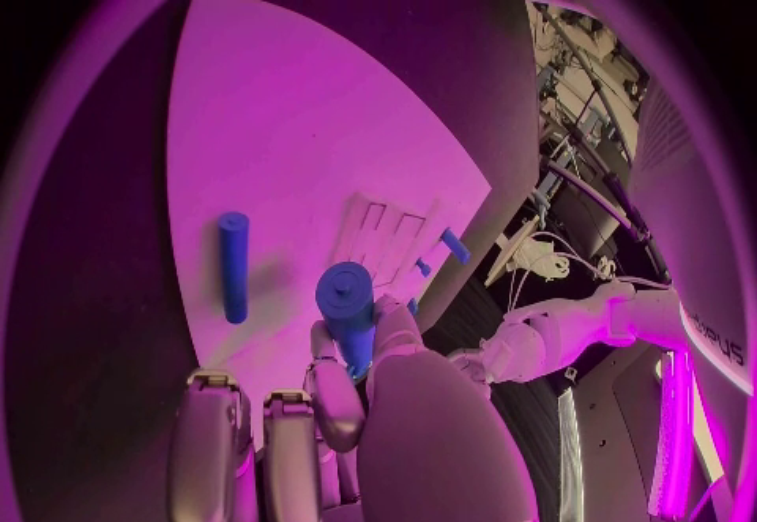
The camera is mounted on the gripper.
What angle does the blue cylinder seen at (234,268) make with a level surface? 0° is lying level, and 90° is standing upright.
2°
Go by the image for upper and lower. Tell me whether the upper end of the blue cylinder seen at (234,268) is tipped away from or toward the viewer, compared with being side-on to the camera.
toward the viewer
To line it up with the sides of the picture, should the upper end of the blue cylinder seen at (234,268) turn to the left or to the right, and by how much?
turn it 2° to the right
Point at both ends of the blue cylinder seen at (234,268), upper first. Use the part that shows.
(233,211) and (237,323)
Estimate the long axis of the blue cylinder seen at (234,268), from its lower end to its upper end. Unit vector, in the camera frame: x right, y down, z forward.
(0.40, -0.80, -0.44)
